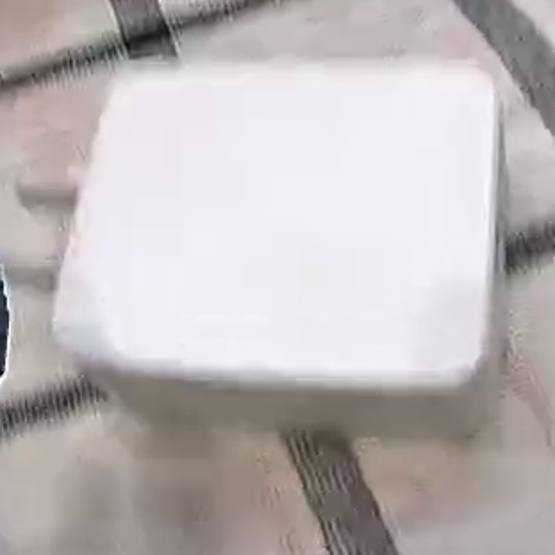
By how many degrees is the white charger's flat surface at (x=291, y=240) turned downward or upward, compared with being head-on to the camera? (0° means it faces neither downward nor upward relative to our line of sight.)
Up by 25°
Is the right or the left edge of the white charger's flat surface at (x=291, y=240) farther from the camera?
Left
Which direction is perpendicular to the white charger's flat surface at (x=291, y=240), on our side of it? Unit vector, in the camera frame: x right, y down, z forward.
[-0.23, -0.39, -0.89]
